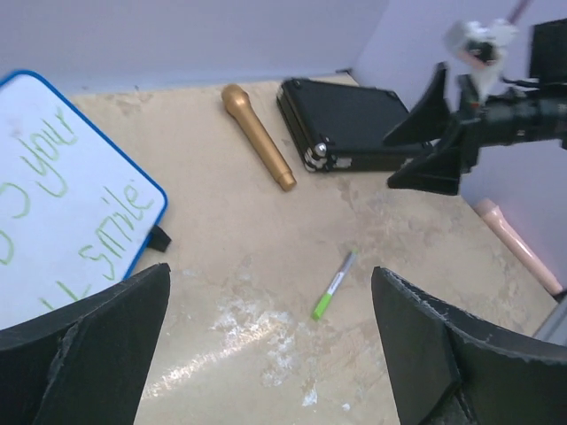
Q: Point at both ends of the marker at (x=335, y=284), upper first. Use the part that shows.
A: (x=356, y=249) and (x=313, y=319)
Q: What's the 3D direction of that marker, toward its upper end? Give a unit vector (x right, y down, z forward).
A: x=0.50, y=-0.52, z=0.69
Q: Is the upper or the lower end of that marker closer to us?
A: Lower.
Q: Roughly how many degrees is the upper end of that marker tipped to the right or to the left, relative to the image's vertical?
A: Right by 31 degrees.
